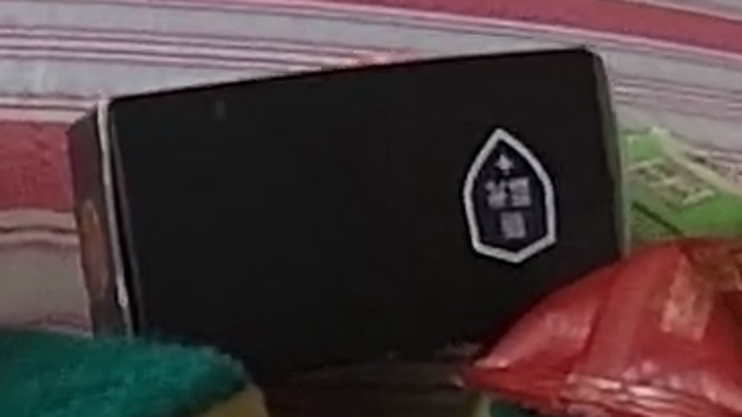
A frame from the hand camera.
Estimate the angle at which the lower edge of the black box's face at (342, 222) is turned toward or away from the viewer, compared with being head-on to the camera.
Toward by 2°
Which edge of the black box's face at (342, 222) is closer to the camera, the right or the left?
Left
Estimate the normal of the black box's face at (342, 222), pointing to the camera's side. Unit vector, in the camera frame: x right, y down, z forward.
(0.36, -0.05, -0.93)
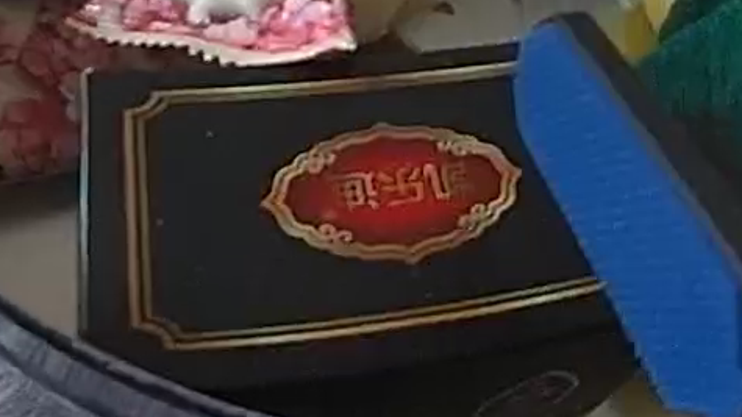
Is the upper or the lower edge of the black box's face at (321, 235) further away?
Upper
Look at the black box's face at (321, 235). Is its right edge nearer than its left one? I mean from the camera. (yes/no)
No
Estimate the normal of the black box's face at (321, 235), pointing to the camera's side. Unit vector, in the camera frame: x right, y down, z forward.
(0.18, -0.50, -0.85)
